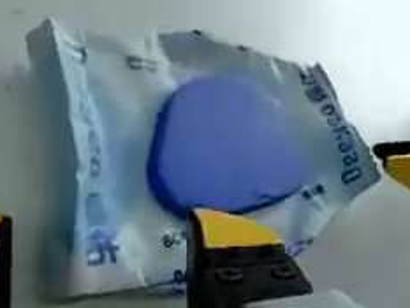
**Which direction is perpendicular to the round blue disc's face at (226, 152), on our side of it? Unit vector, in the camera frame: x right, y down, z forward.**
[0.61, -0.33, -0.72]

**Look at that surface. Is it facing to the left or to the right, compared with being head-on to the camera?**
to the right

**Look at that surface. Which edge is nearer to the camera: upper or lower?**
the lower edge

